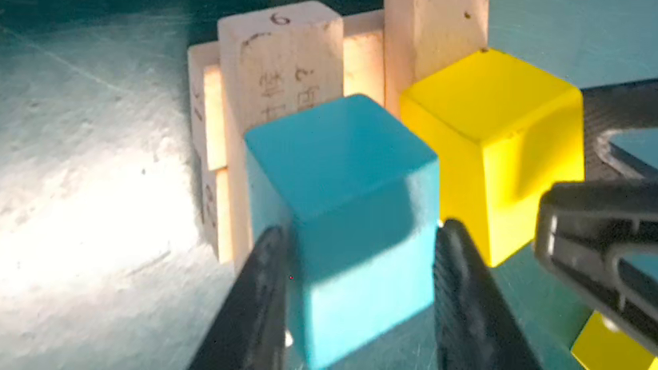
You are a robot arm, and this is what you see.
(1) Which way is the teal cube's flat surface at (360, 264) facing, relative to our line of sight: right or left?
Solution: right
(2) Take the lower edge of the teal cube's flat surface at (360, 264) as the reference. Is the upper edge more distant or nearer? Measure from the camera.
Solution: nearer
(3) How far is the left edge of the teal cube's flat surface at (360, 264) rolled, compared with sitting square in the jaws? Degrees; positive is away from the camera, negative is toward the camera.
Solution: -27
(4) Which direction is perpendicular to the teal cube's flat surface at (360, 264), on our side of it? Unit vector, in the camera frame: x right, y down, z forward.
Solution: x=0.42, y=0.48, z=-0.77
